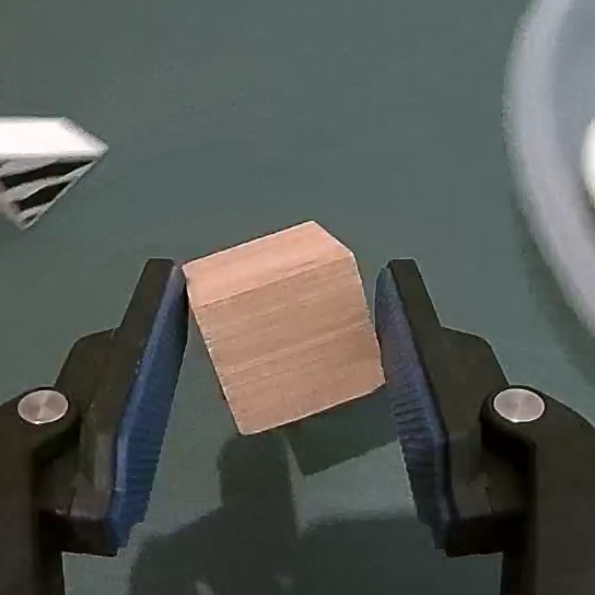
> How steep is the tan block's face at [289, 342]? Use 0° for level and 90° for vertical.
53°
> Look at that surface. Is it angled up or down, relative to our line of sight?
down
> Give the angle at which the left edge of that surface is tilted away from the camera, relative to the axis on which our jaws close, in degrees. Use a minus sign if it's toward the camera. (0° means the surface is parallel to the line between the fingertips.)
-15
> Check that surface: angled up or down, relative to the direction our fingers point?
up
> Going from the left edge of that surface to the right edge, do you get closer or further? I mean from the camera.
further
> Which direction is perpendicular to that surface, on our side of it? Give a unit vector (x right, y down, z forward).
[0.27, 0.35, -0.90]
